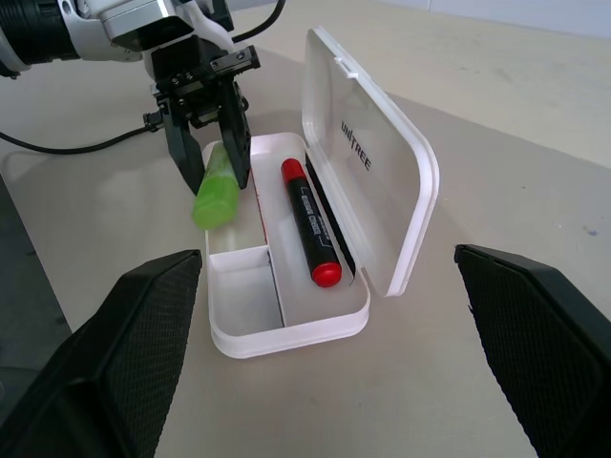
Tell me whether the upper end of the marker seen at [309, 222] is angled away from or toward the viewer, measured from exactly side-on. away
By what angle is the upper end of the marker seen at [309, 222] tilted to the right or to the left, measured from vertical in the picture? 18° left
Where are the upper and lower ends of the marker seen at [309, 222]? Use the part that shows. [288, 159] and [330, 286]
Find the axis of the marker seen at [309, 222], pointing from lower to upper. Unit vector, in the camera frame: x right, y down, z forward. x=-0.21, y=-0.68, z=0.70
